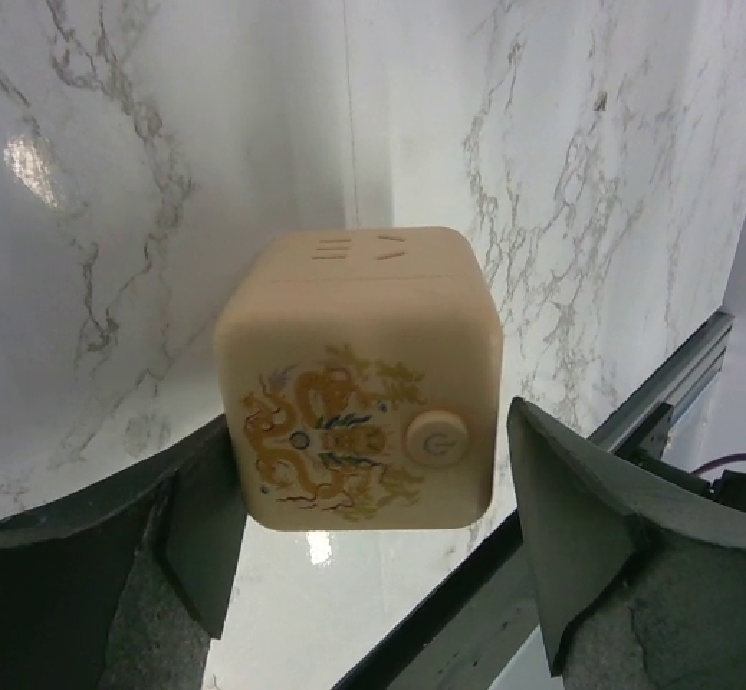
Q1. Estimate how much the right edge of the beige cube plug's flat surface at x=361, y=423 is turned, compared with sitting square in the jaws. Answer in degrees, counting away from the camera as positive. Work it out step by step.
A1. Normal (right, down, forward): (-0.02, 0.40, -0.92)
Line between the fingertips: (1.00, -0.01, -0.03)
Result: 0

